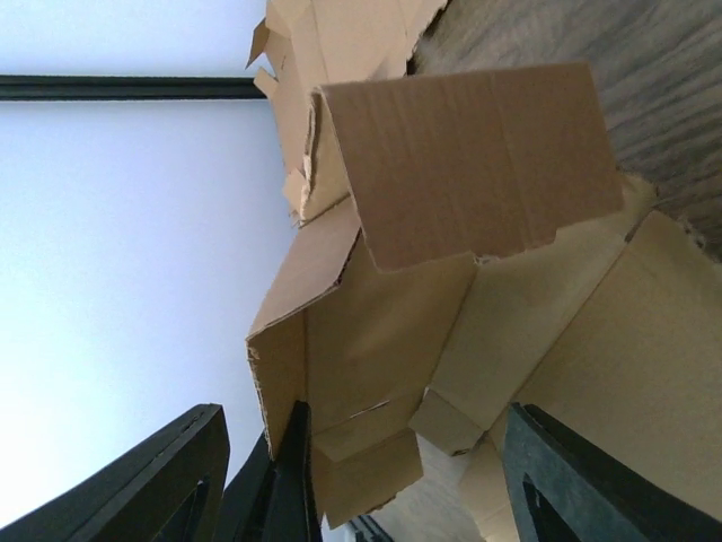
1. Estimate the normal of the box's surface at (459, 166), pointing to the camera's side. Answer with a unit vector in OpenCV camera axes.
(0.29, -0.03, -0.96)
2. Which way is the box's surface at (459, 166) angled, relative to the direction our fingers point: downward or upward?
up
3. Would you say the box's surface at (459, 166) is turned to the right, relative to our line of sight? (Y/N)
Y
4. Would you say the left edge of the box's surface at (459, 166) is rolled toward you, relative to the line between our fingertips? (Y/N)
Y
